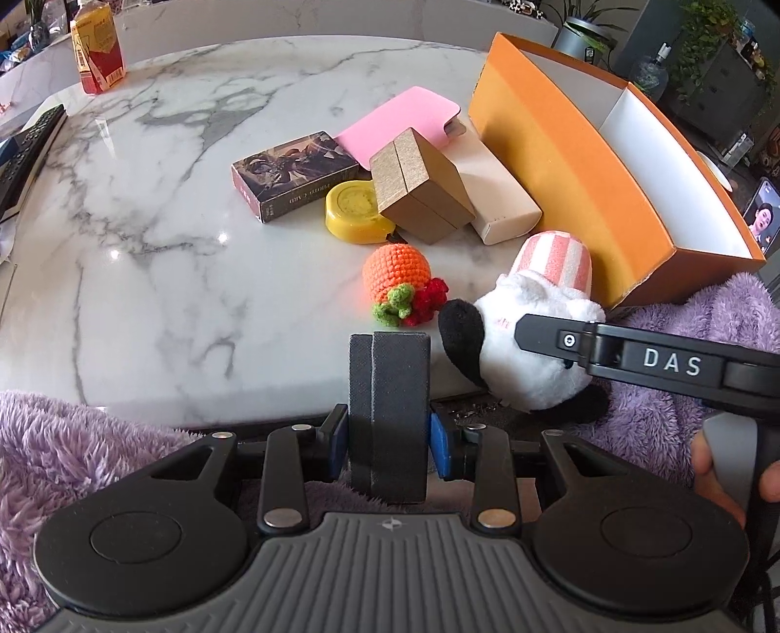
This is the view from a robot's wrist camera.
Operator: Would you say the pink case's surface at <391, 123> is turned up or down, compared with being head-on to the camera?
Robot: Up.
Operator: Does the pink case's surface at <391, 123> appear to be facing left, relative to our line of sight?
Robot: Yep.
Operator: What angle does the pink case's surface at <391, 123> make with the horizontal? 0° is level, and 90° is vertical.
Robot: 26 degrees.
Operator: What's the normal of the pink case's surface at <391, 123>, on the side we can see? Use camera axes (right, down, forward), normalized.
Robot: x=-0.26, y=-0.35, z=-0.90
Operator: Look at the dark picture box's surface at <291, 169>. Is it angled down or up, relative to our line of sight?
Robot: Up.
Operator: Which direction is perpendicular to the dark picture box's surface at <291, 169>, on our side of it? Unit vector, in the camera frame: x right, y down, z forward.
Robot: x=0.18, y=-0.45, z=-0.87
